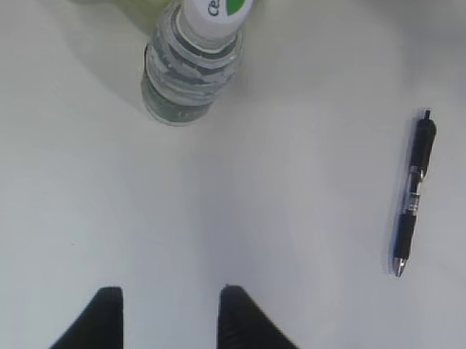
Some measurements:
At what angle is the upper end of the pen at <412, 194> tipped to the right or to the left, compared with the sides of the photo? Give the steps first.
Ends: upper <429, 110>; lower <397, 276>
Result: To the right by 11 degrees

